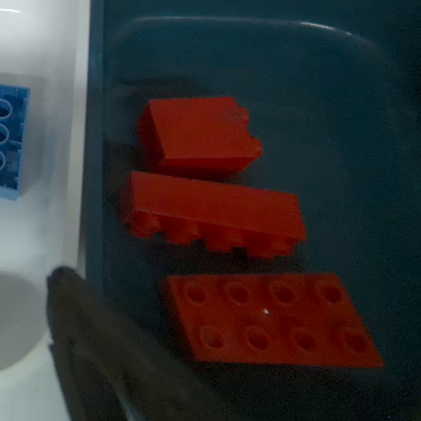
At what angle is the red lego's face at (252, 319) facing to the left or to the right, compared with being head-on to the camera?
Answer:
21 degrees to the right
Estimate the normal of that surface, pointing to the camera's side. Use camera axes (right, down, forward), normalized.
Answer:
(0.32, -0.26, -0.91)
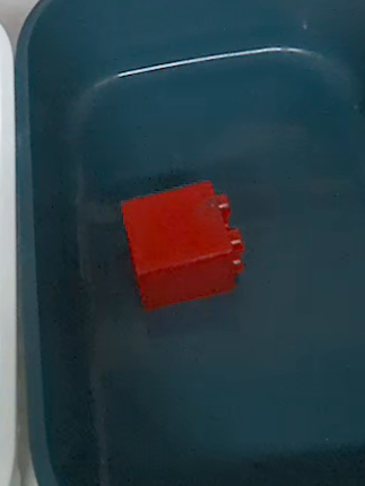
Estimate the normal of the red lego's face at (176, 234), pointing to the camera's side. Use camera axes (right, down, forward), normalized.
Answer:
(-0.03, -0.46, -0.89)
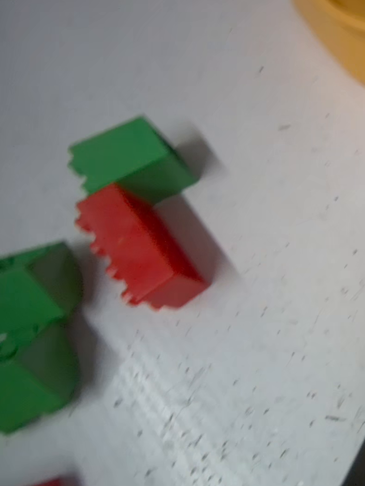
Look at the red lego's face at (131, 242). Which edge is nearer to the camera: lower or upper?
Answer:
the lower edge
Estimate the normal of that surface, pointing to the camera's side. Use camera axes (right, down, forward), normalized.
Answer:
(-0.49, -0.31, -0.81)
